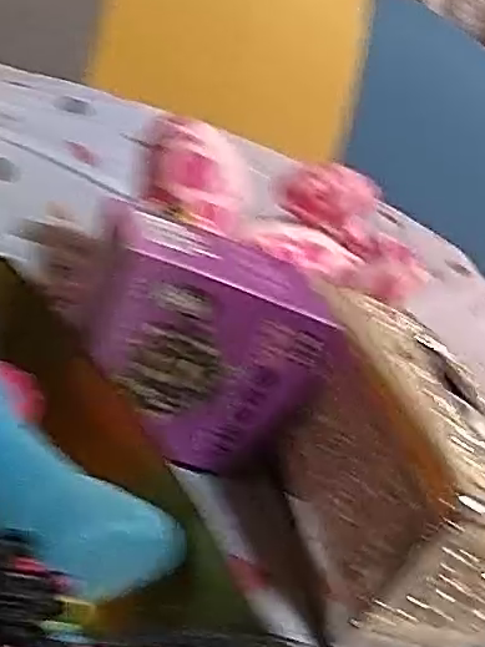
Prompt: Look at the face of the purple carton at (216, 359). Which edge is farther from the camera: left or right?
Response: right

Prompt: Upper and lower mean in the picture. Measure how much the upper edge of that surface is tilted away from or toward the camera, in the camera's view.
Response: toward by 34°

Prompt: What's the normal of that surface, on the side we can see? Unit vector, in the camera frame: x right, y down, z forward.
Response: x=0.28, y=0.50, z=-0.82

